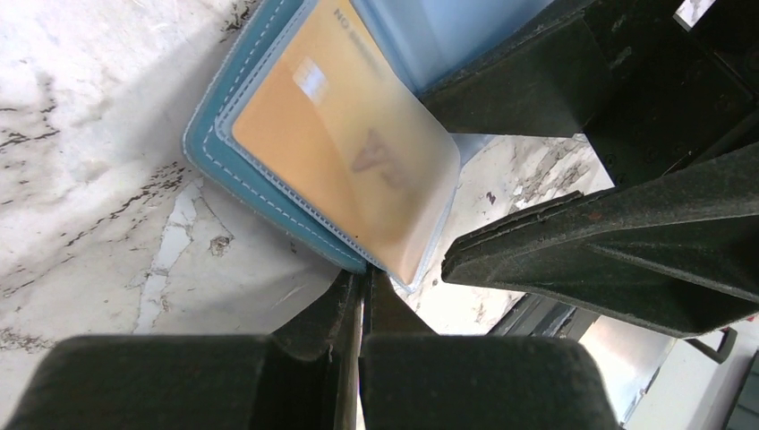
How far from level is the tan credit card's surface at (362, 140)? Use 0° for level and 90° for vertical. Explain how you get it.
Normal (right, down, forward): (0.74, 0.11, -0.67)
Up: (0.63, 0.28, -0.72)
Result: 12°

